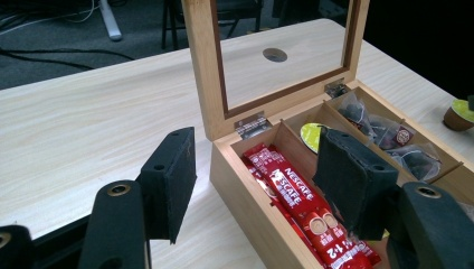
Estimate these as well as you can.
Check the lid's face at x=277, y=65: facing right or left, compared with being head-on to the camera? right
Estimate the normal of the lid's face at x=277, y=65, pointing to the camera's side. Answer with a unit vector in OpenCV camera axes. (0.55, 0.29, -0.79)
